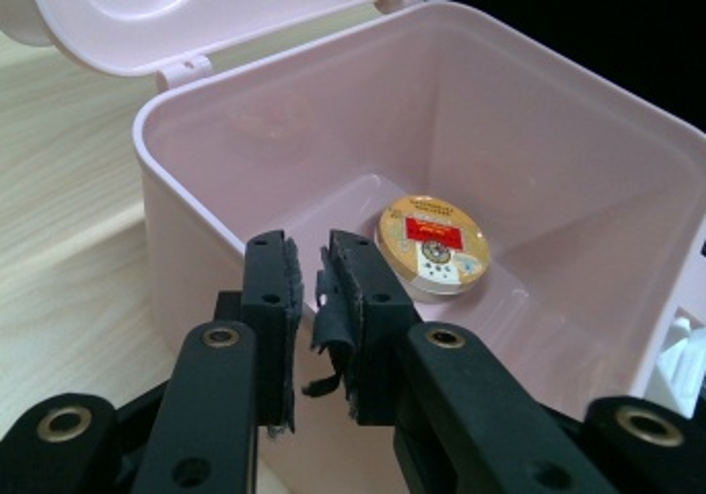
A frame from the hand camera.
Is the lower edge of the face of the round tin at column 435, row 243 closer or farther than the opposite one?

Closer

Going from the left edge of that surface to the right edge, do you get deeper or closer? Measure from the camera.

Deeper

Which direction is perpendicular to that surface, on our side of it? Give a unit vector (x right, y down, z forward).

x=0.28, y=-0.59, z=-0.75

